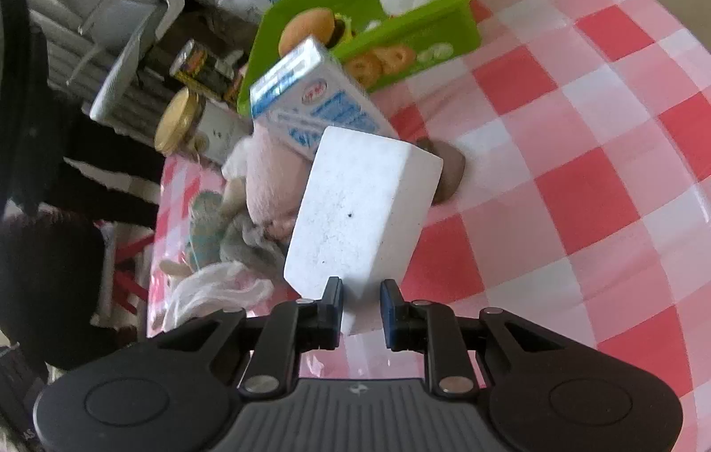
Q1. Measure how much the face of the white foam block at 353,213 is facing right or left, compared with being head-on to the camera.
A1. left by 42°

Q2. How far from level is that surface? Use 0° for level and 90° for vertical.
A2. 12°

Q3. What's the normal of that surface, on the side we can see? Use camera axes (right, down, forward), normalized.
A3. x=-0.66, y=-0.11, z=-0.74

